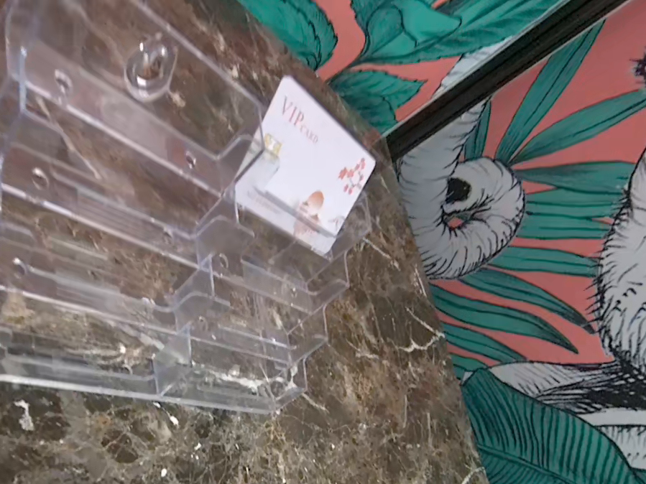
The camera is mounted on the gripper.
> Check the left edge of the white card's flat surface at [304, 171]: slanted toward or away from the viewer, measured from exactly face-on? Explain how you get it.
Normal (right, down, forward): [0.67, 0.38, -0.64]
Result: Toward the viewer.
